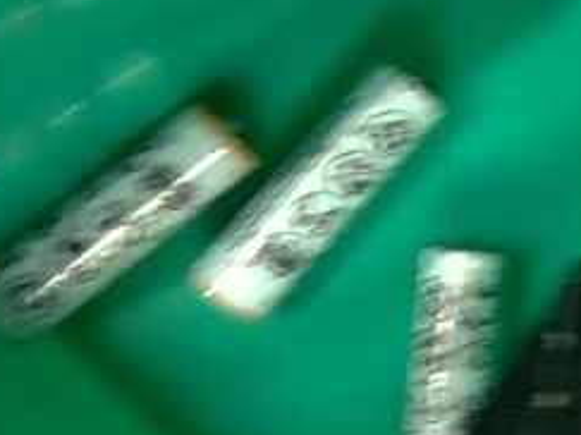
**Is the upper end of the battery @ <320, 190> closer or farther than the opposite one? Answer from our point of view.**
Closer.

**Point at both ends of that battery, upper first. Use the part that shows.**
<417, 80> and <219, 307>

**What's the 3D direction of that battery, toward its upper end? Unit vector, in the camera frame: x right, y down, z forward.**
[0.62, -0.76, -0.18]

